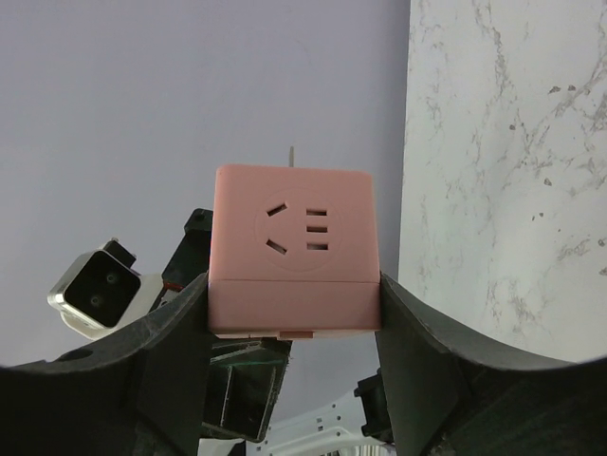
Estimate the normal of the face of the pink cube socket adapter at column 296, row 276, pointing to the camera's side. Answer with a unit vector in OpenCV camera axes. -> (0.14, -0.36, -0.92)
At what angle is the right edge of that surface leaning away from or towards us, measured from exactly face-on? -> 7 deg away
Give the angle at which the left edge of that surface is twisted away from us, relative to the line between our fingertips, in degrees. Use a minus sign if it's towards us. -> -8
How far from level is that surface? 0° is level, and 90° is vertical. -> 89 deg
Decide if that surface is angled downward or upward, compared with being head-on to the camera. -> up
